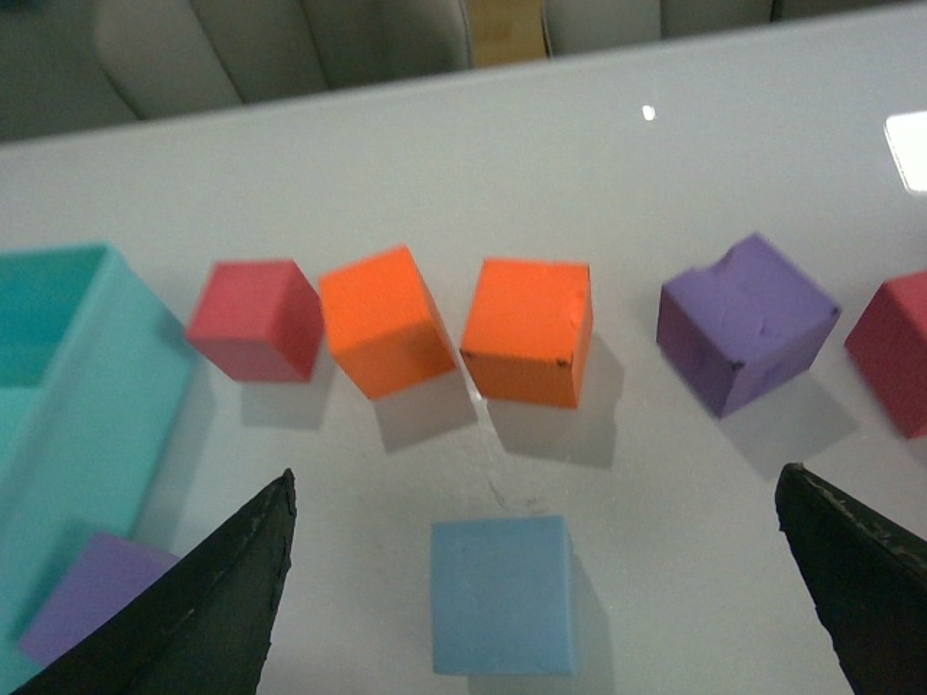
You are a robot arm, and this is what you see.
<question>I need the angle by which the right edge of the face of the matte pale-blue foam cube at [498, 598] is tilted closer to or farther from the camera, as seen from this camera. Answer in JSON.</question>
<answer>{"direction": "closer", "degrees": 10}</answer>
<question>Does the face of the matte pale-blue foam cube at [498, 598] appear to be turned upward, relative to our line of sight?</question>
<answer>yes</answer>
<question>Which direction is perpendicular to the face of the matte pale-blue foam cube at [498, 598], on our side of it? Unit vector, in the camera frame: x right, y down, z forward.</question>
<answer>x=-0.22, y=-0.52, z=-0.83</answer>
